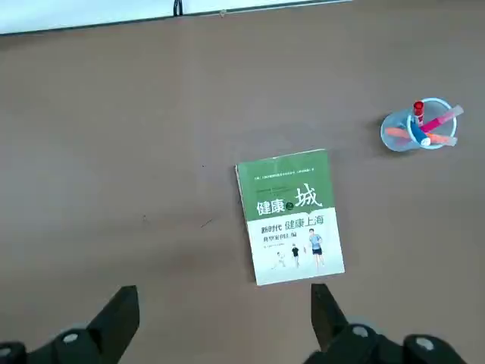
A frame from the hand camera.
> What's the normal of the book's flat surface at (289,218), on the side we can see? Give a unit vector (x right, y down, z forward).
[0.02, 0.04, -1.00]
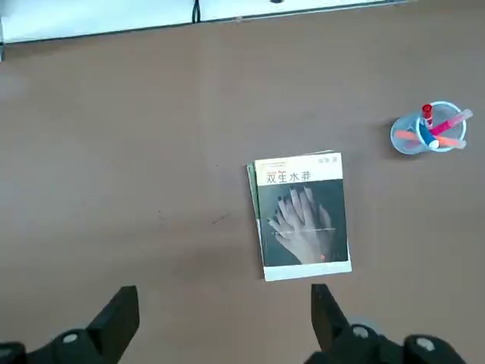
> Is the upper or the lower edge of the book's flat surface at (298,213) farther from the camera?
The lower edge
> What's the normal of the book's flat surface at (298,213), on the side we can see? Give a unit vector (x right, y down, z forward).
[-0.07, 0.09, -0.99]
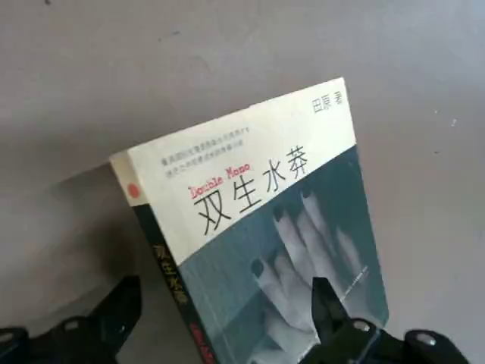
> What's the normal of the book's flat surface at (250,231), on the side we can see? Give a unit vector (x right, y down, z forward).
[0.67, -0.04, -0.74]
